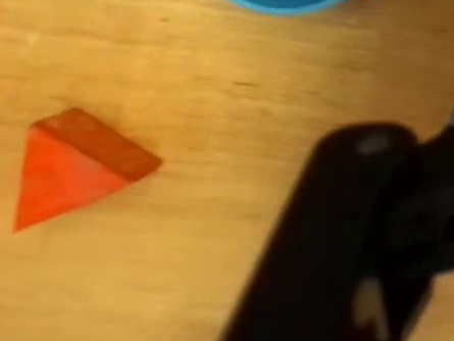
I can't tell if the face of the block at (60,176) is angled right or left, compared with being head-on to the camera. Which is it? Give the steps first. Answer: Normal (right, down, forward): (-0.20, 0.29, -0.94)
Result: left
